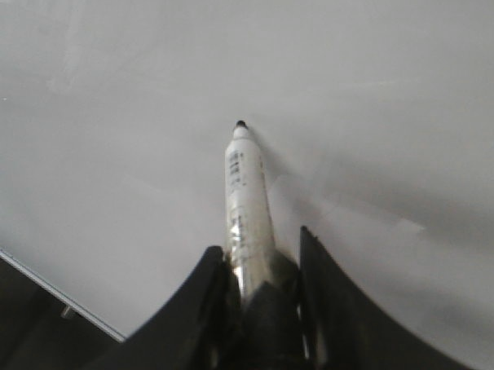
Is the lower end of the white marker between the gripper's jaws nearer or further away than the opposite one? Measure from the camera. Nearer
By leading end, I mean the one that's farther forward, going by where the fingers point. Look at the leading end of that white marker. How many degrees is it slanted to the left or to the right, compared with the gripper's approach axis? Left by 4 degrees
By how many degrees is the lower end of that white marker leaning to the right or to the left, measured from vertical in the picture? Right by 4 degrees
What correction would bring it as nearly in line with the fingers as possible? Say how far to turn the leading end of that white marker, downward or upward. Turn it down by 16 degrees
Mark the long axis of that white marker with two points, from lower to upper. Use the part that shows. (254, 301) and (242, 120)
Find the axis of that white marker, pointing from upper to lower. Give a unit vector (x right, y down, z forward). x=0.04, y=0.63, z=-0.78
